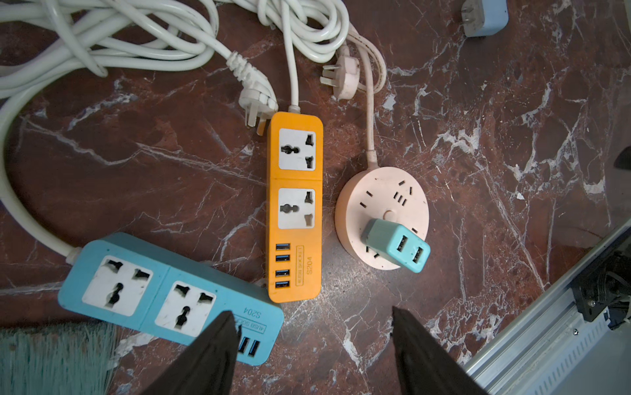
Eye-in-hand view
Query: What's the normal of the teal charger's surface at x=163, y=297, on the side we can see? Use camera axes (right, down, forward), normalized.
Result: [0.29, 0.00, -0.96]
